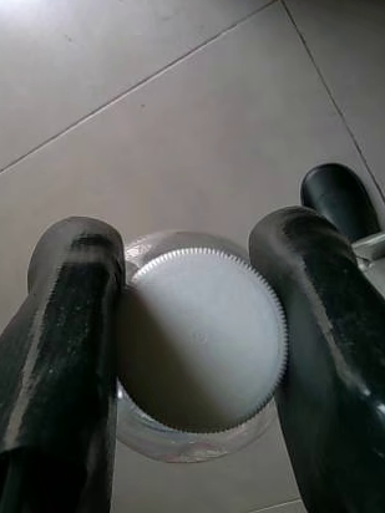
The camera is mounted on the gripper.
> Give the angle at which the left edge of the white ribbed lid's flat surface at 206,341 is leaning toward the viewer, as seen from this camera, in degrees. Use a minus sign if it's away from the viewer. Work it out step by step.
Normal (right, down, forward): [-0.04, -0.10, -0.99]
Result: -1
